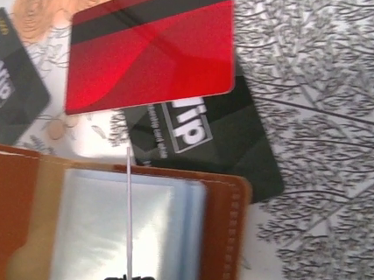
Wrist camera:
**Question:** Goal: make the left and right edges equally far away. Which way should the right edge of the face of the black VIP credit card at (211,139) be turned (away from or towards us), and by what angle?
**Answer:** Turn it away from us by 23 degrees

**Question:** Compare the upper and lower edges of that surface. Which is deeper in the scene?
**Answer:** The upper edge

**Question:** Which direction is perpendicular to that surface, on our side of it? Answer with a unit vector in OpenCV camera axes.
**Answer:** [-0.44, -0.18, -0.88]

